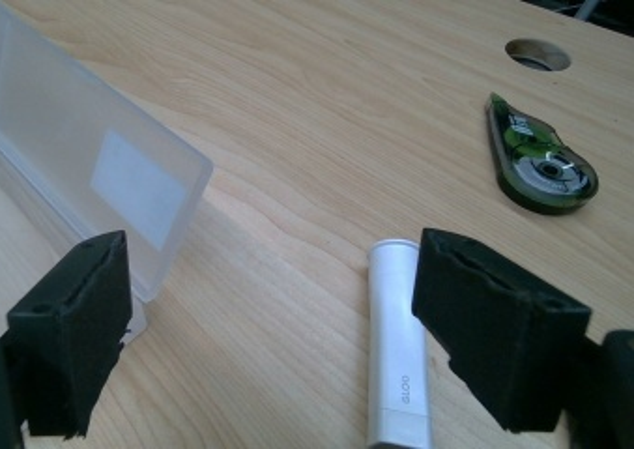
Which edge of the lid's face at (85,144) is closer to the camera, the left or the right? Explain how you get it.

Normal (right, down, forward): [-0.40, 0.13, -0.91]
Result: the right edge

